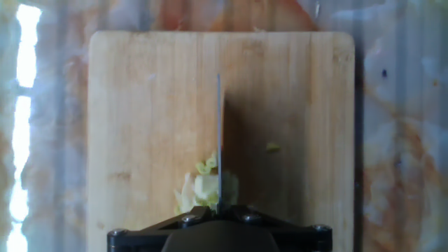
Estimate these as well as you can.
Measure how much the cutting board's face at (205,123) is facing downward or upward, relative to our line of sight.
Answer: 0 deg
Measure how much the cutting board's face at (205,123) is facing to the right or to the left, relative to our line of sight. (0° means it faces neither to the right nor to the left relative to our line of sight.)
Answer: Left by 5 deg
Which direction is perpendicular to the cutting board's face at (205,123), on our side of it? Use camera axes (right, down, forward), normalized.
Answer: x=-0.04, y=0.01, z=-1.00
